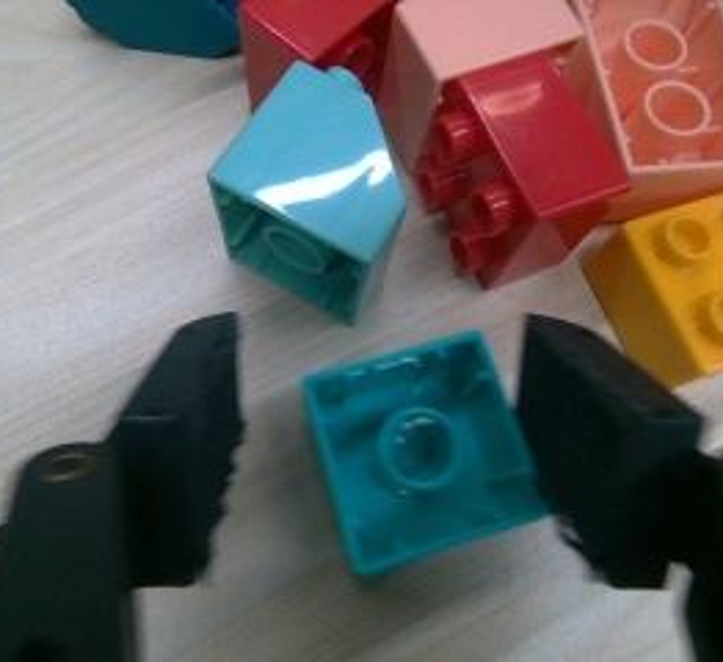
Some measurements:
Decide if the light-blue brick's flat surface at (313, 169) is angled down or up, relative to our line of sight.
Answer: up
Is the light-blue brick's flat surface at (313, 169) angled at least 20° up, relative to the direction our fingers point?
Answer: yes
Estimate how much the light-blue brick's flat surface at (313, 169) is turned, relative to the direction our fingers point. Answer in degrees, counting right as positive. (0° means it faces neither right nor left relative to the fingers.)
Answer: 1
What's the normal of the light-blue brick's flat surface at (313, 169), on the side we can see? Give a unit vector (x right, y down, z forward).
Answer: x=0.07, y=-0.30, z=-0.95
